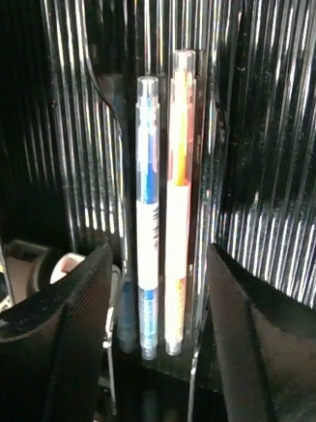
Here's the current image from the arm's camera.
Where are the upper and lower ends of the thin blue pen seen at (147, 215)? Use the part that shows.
(147, 76) and (148, 359)
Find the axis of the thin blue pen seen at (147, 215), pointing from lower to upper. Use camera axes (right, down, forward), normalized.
x=0.01, y=-0.87, z=-0.49
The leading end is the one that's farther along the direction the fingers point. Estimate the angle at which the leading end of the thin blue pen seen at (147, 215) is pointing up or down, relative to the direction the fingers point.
67 degrees up
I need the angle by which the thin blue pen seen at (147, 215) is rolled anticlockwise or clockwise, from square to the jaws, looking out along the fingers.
1 degree clockwise
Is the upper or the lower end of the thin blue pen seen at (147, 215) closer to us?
upper
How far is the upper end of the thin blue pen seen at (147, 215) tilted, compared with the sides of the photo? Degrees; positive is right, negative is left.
0
